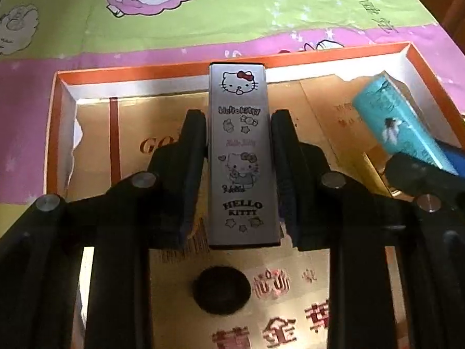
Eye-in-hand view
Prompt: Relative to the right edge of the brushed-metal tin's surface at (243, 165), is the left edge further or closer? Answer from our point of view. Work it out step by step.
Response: Normal (right, down, forward): x=0.13, y=-0.22, z=-0.97
Result: Closer.

